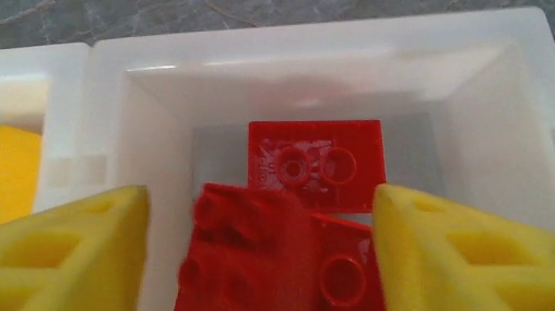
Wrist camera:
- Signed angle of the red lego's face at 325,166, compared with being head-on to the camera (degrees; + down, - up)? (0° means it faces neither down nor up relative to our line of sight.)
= -2
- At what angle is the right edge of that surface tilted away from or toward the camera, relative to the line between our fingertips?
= toward the camera by 2 degrees
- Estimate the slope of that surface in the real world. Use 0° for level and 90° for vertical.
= 6 degrees
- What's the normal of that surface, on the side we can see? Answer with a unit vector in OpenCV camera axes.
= [0.00, -0.05, -1.00]
